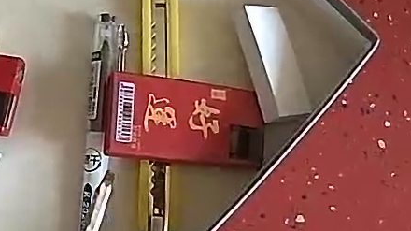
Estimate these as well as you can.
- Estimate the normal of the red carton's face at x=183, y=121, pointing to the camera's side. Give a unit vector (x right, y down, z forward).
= x=0.37, y=-0.16, z=-0.91
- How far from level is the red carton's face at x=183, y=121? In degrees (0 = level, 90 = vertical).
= 17 degrees
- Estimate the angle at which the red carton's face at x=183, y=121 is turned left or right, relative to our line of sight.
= 20 degrees right
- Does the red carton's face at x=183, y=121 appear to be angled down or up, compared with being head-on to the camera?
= up
